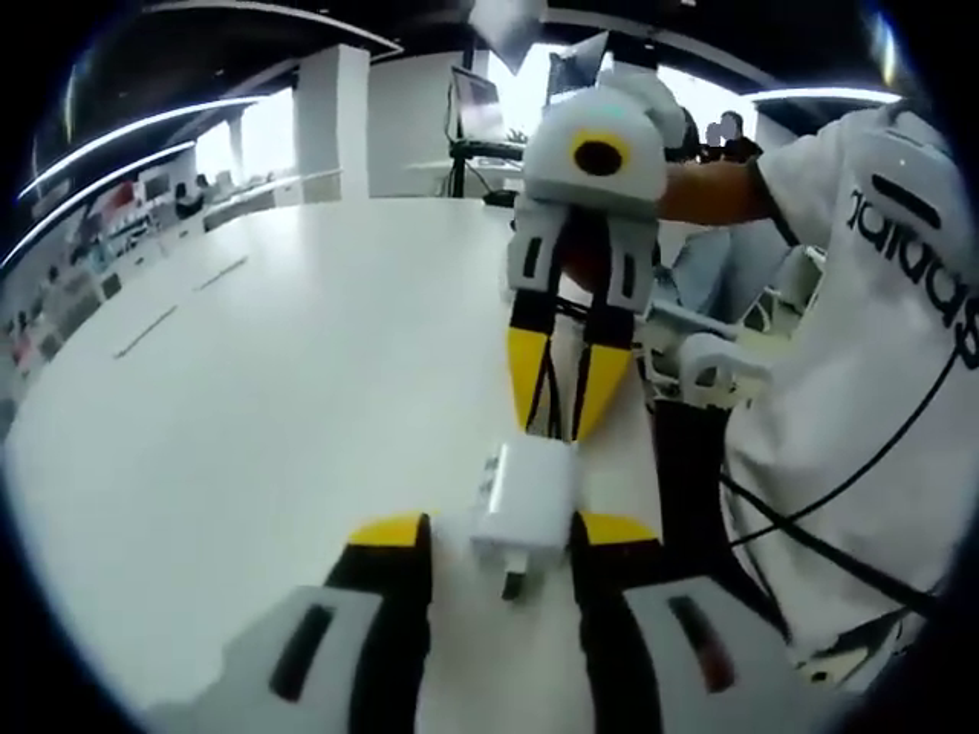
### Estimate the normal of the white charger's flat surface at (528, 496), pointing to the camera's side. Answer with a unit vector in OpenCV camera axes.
(0.07, -0.76, -0.65)

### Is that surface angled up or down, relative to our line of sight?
up

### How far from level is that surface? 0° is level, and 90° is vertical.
2°

